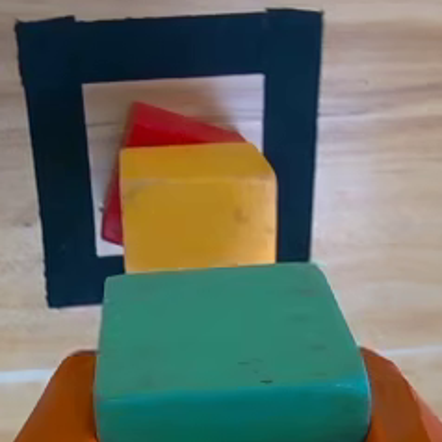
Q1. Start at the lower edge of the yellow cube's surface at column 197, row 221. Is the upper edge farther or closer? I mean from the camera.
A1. closer

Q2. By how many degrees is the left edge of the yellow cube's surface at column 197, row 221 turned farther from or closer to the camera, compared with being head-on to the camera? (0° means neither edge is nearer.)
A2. 3 degrees closer

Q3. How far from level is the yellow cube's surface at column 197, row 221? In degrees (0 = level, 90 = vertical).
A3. 3 degrees

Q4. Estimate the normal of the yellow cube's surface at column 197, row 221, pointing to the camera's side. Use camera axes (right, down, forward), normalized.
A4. [0.09, 0.27, -0.96]

